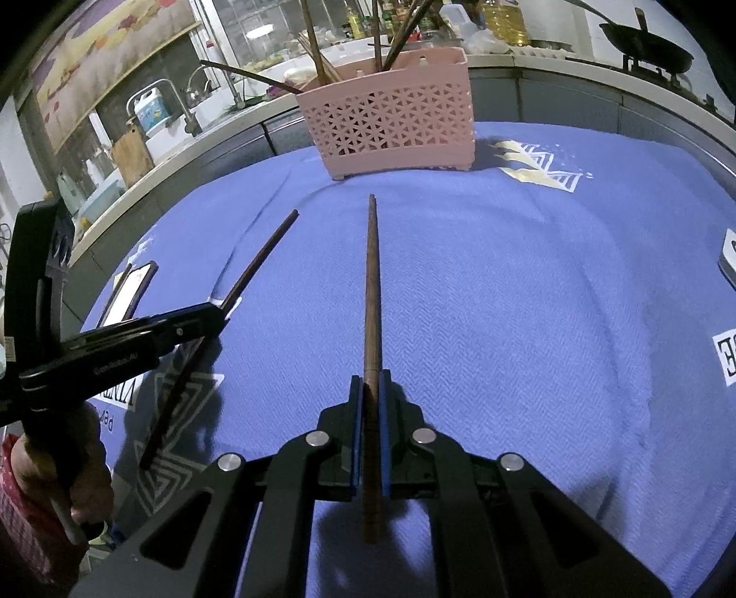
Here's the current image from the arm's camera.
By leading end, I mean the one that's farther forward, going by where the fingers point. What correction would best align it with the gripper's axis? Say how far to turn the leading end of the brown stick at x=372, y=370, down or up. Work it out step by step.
Ends: upper x=373, y=194; lower x=370, y=543
Axis, lower to upper (right, down, forward): x=0.01, y=-0.77, z=0.64
Fingers: x=0.01, y=-0.20, z=0.98
Result: Turn it down by 39°

